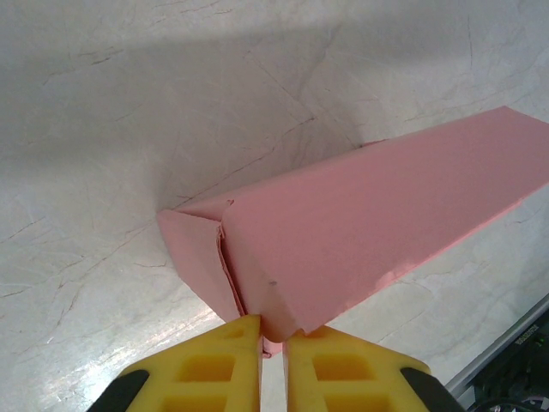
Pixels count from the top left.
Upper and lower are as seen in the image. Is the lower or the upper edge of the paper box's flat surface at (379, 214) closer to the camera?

the lower edge

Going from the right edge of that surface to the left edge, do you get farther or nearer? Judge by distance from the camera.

nearer

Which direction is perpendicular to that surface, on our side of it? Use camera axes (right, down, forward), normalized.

[0.11, -0.68, -0.73]

